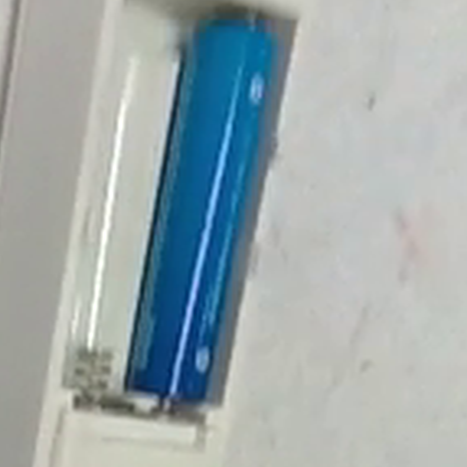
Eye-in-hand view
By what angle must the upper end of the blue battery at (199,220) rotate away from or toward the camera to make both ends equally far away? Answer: turn it toward the camera by 6 degrees
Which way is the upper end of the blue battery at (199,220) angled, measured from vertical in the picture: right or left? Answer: right
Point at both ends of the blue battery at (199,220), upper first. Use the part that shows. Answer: (240,20) and (163,400)
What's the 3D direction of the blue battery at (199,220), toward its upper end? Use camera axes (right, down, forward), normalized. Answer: (0.17, -0.98, 0.10)
